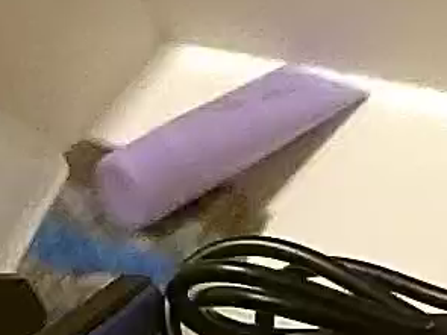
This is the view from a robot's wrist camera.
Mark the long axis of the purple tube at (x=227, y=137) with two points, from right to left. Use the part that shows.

(x=353, y=71) and (x=101, y=203)

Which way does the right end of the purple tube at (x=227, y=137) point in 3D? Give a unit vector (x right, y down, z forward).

(0.73, -0.40, 0.55)

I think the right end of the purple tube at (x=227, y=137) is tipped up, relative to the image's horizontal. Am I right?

yes

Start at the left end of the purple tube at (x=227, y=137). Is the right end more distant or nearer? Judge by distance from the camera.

more distant

